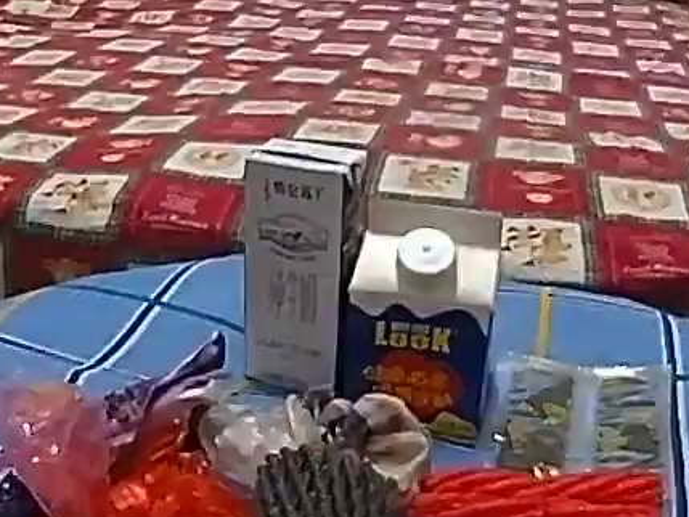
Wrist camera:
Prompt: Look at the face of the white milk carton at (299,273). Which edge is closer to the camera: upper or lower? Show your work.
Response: Normal (right, down, forward): [-0.32, 0.35, -0.88]
Result: upper

